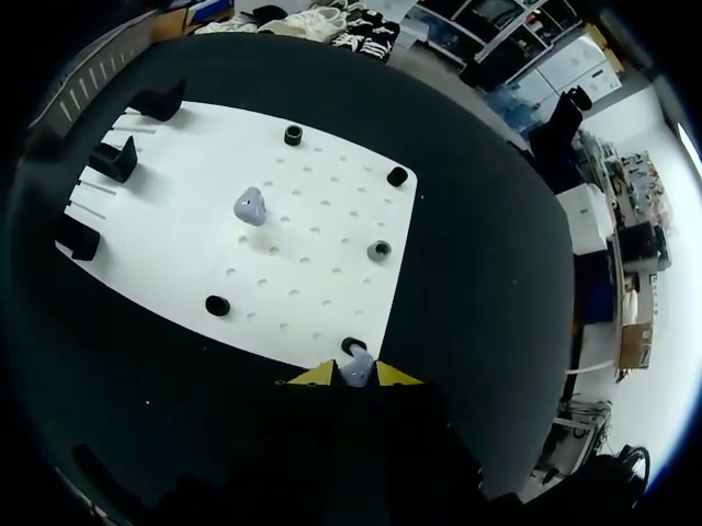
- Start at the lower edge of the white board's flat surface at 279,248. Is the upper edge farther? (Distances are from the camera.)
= yes
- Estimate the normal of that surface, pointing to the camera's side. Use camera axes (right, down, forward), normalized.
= [0.30, -0.18, -0.94]
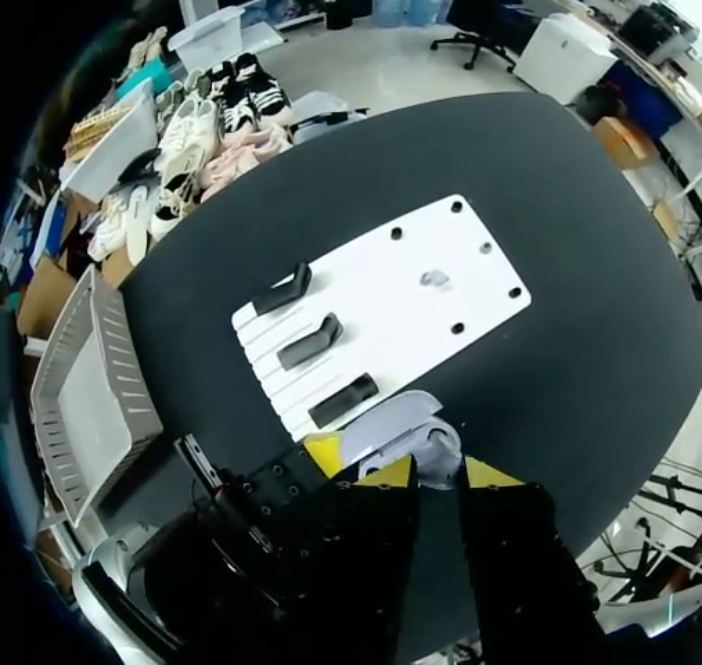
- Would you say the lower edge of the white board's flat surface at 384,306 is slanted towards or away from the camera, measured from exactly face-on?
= towards
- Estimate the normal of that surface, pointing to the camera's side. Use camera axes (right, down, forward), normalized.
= [-0.09, -0.15, -0.98]
